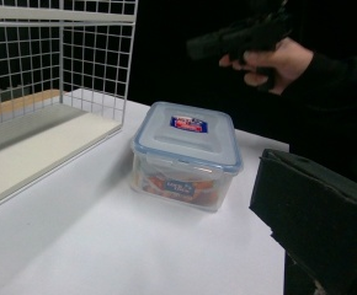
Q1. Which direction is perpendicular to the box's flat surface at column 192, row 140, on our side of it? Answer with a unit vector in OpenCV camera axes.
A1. x=0.19, y=-0.88, z=-0.44

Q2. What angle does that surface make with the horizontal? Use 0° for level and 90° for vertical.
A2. 1°

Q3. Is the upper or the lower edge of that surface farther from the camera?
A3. the upper edge

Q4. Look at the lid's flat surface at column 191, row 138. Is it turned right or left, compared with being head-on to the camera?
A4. right

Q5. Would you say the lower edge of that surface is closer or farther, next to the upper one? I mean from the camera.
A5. closer

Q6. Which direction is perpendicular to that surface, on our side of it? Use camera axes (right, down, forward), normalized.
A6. x=0.19, y=-0.88, z=-0.44

